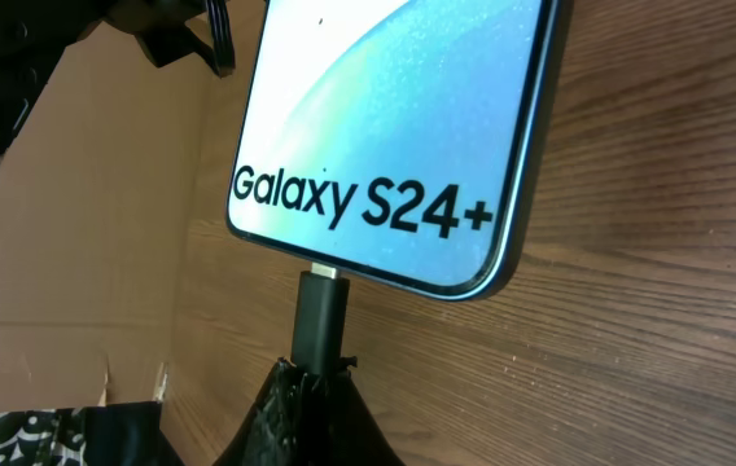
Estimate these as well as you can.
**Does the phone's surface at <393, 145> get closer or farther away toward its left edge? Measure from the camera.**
farther away

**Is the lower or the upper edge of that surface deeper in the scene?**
upper

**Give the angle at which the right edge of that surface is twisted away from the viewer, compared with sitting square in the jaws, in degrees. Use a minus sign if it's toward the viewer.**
-39

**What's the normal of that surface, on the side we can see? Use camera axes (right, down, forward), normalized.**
[-0.54, -0.13, -0.83]

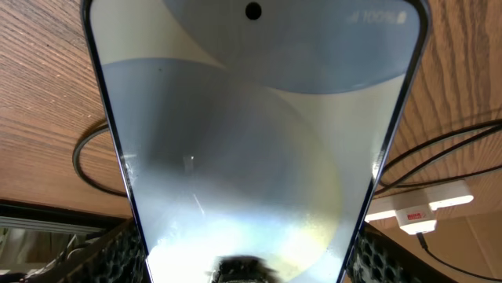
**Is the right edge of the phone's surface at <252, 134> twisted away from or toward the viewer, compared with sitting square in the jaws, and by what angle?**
toward by 1°

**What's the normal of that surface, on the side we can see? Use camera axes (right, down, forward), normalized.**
[-0.03, 0.48, -0.88]

